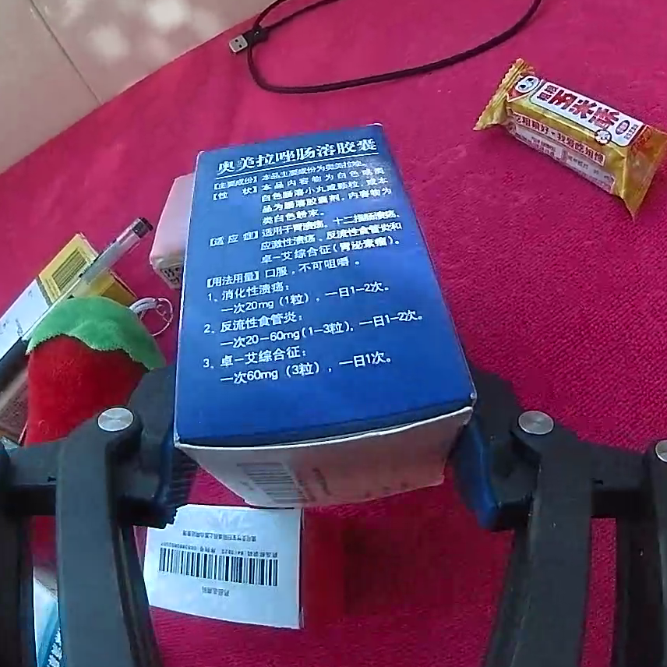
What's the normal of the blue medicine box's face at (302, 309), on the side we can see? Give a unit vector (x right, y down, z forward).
x=-0.06, y=-0.49, z=-0.87
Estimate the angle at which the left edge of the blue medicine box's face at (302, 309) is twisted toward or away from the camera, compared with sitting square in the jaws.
5° away
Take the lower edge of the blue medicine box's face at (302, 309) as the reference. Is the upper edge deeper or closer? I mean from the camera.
deeper
